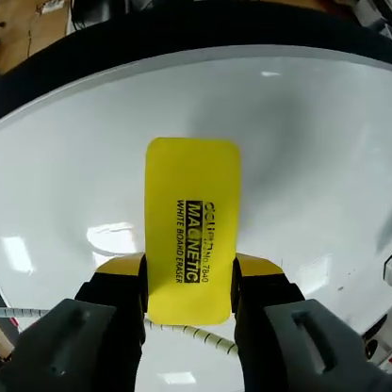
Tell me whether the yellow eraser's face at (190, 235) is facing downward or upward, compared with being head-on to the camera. Down.
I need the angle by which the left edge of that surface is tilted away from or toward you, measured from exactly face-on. Toward by 2 degrees.
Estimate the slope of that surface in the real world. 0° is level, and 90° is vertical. 4 degrees.
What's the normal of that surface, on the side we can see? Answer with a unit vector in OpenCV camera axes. [0.06, 0.08, -0.99]
